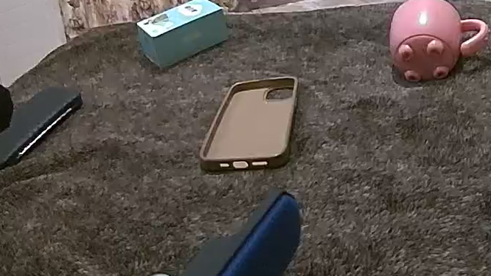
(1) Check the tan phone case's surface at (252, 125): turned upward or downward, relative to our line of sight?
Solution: Upward.
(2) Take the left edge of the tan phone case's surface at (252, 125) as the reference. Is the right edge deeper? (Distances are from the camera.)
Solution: No.
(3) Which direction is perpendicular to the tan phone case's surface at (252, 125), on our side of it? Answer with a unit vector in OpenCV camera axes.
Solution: x=-0.19, y=-0.85, z=-0.49
